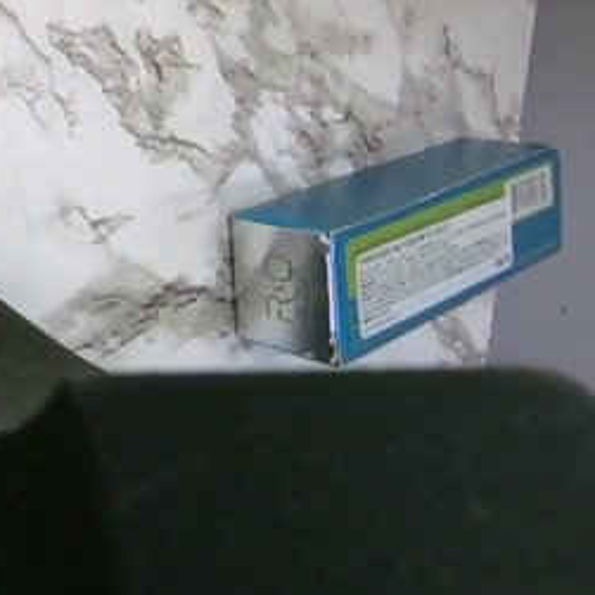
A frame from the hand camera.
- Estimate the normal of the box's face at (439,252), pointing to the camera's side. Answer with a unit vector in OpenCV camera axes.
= [0.85, 0.15, -0.51]
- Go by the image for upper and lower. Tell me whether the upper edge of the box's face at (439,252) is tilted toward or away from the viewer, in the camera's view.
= Toward.
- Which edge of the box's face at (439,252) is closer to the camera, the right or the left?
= Left.
